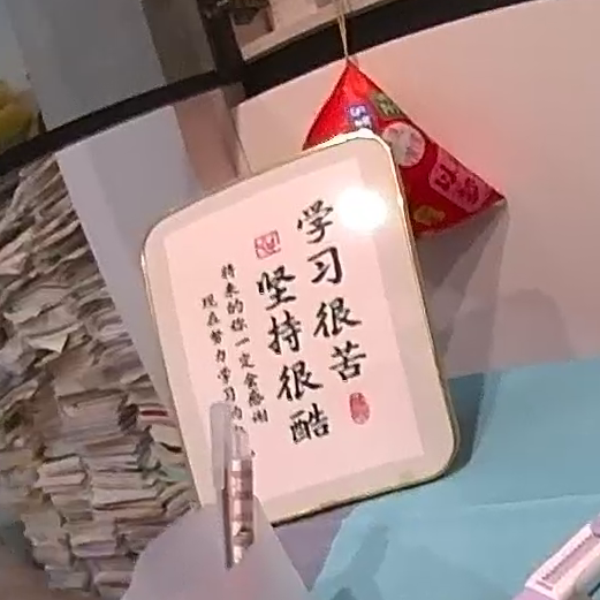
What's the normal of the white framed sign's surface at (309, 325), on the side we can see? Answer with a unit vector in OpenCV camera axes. (-0.38, -0.11, -0.92)
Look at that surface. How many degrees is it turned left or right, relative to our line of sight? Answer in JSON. {"direction": "left", "degrees": 21}
